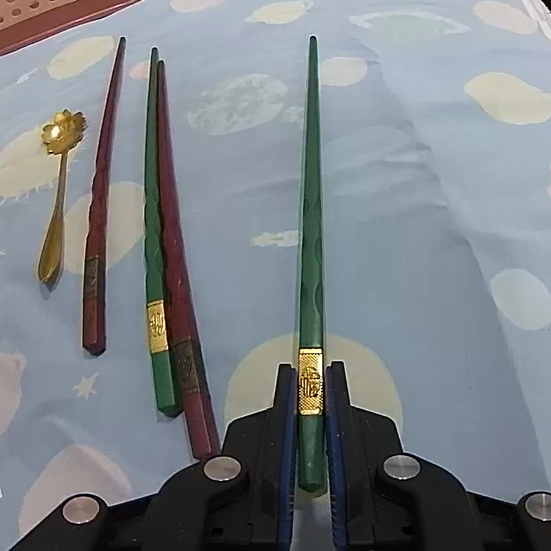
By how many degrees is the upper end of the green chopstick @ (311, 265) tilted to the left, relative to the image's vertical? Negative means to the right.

0

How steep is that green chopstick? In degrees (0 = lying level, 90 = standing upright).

3 degrees.

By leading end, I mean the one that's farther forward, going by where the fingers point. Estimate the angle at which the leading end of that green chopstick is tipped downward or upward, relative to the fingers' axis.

Upward by 38 degrees.

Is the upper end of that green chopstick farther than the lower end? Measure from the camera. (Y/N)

Y

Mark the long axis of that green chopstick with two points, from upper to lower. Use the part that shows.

(313, 36) and (309, 494)

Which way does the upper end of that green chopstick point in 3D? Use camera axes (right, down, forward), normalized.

[0.05, -0.81, 0.58]

